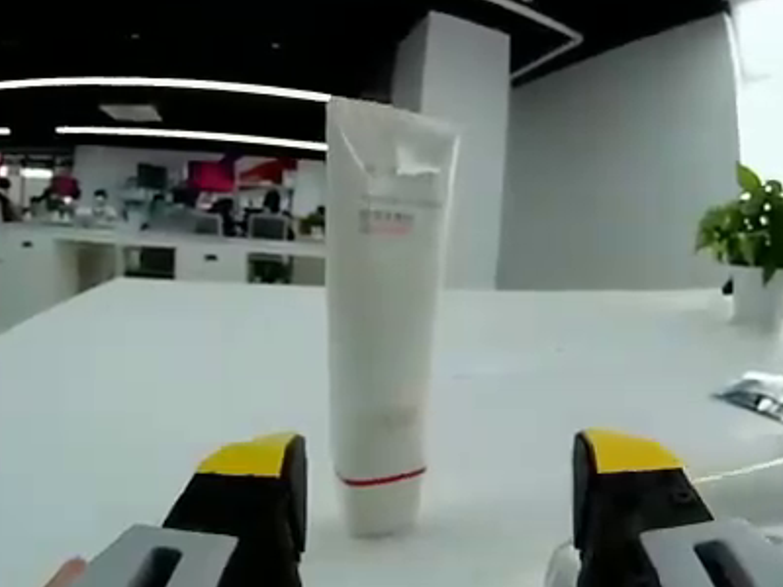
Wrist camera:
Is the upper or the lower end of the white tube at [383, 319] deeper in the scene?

the lower end

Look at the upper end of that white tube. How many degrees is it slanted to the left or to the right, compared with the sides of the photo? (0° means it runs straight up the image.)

to the right by 3°

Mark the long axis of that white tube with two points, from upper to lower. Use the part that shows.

[399, 102] and [375, 536]

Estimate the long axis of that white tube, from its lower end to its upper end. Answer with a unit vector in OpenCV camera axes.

(0.06, -0.99, -0.12)

